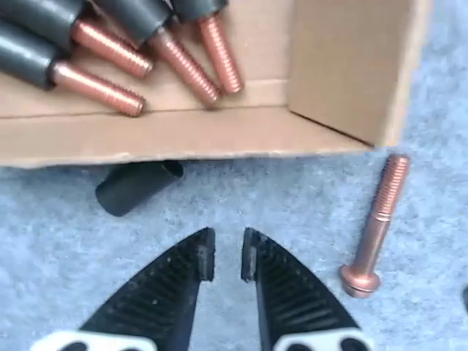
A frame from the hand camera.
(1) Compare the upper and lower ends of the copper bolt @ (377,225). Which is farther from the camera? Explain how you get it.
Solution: Ends: upper (402,154); lower (353,297)
Axis, lower to upper (right, down, forward): x=0.11, y=-0.90, z=-0.41
Result: the lower end
